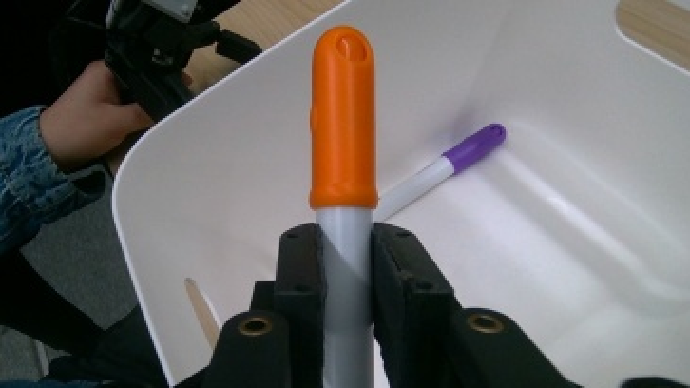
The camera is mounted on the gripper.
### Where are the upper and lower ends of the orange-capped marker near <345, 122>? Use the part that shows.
<350, 27> and <340, 209>

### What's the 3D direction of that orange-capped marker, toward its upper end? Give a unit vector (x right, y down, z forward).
[0.05, -0.99, 0.12]

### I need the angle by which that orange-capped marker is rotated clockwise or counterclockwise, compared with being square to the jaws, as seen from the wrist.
CW by 3 degrees.

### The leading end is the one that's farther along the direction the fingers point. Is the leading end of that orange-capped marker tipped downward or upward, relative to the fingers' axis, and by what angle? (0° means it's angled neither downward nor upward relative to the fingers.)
Up by 70 degrees.

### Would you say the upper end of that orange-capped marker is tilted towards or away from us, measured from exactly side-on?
Away.

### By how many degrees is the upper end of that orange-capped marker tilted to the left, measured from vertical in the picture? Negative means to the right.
-3

